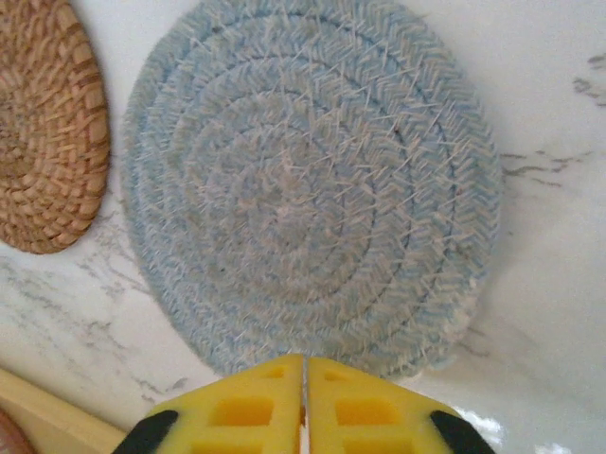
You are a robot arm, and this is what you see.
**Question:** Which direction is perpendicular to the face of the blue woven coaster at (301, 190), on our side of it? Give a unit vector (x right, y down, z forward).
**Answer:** x=-0.42, y=0.23, z=-0.88

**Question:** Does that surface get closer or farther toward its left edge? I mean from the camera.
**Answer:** Farther

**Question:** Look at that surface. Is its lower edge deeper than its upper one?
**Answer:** Yes

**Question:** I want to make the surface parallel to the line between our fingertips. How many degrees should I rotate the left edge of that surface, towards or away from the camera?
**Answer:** Turn it towards the camera by 25°

